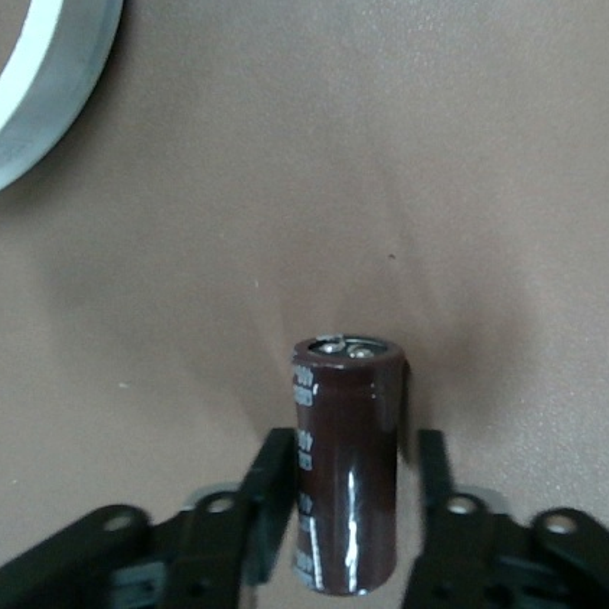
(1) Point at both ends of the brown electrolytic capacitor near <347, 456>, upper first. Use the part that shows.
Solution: <347, 335> and <346, 594>
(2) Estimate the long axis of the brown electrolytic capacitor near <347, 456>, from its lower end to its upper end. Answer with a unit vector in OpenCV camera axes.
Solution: [-0.01, -0.98, -0.18]
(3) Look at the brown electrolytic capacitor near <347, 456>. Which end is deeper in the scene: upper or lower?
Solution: The lower end
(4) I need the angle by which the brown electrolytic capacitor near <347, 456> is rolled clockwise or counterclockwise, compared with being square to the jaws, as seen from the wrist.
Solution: 2 deg clockwise
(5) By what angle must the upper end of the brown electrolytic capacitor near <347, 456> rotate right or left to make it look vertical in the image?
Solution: 0 deg
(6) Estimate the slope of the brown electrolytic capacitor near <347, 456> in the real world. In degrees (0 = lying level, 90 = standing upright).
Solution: 0 deg
